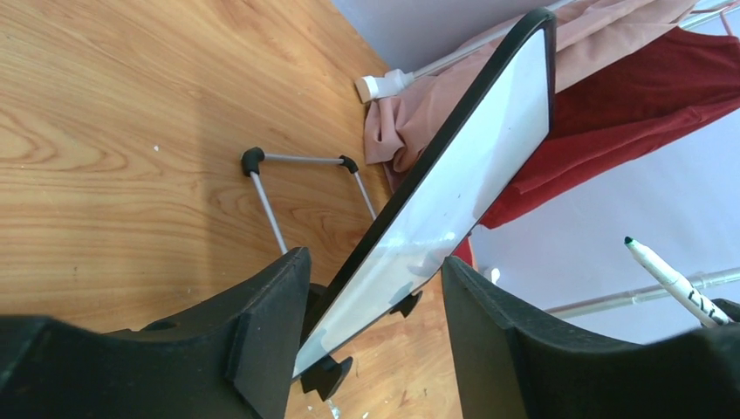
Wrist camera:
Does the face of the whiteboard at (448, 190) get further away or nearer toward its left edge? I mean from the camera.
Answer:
Nearer
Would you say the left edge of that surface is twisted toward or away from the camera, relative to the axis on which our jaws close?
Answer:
Toward the camera
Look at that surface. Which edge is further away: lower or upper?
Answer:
The lower edge
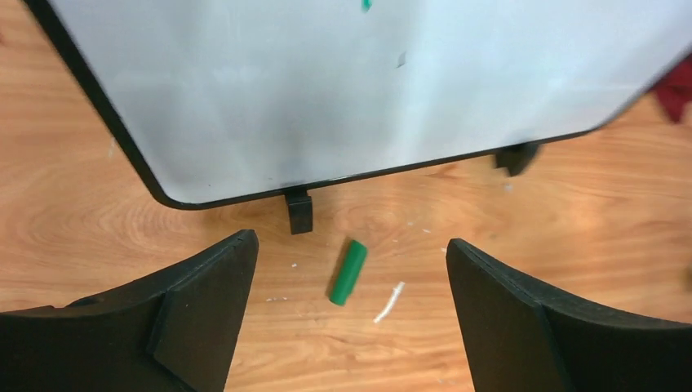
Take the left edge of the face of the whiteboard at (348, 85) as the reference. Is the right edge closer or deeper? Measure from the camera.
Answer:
Deeper
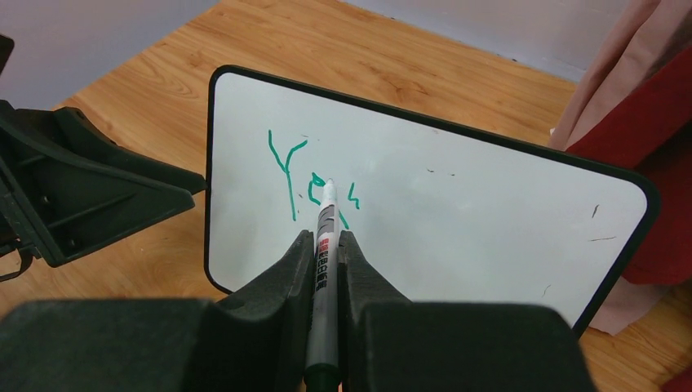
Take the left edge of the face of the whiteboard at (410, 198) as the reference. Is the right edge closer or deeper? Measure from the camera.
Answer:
Closer
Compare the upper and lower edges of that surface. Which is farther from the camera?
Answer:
The lower edge
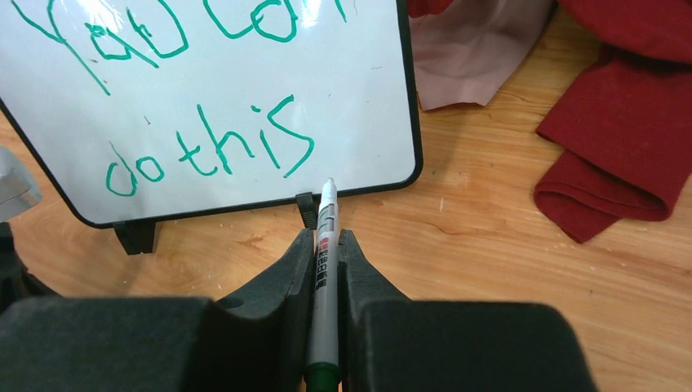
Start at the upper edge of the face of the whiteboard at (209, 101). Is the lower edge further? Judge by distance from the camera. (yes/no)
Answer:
Yes
